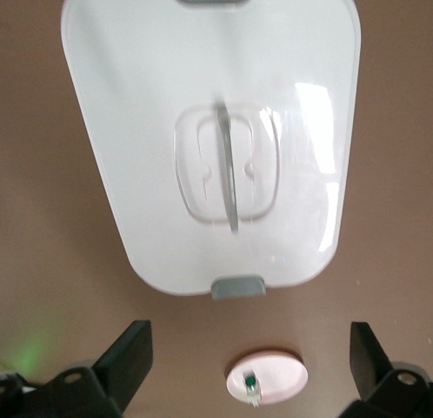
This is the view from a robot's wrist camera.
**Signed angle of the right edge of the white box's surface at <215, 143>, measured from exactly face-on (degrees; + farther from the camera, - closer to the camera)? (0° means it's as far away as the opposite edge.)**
-2

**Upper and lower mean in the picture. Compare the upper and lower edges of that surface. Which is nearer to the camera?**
Upper.

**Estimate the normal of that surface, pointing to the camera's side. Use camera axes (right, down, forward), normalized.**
[-0.02, 0.53, -0.85]

